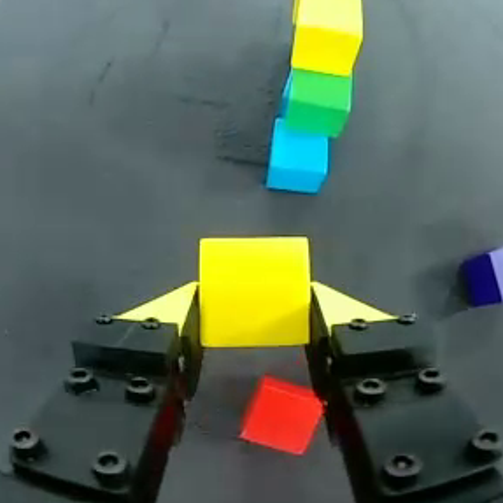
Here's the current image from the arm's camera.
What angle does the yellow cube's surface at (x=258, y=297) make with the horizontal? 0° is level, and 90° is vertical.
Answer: 2 deg
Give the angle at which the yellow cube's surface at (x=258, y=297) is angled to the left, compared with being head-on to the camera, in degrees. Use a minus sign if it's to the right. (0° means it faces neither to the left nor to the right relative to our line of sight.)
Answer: -1
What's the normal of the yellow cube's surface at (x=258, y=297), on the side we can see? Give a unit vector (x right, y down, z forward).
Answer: x=0.01, y=-0.16, z=-0.99
